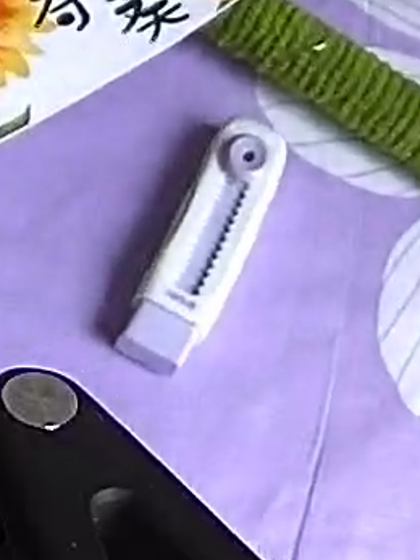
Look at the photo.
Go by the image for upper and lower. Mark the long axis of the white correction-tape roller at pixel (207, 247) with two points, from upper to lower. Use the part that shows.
(263, 124) and (143, 366)
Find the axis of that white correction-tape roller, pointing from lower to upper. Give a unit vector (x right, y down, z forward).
x=0.40, y=-0.82, z=0.41
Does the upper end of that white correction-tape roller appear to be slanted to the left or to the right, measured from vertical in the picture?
right
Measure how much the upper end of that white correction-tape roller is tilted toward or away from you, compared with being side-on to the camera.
26° away
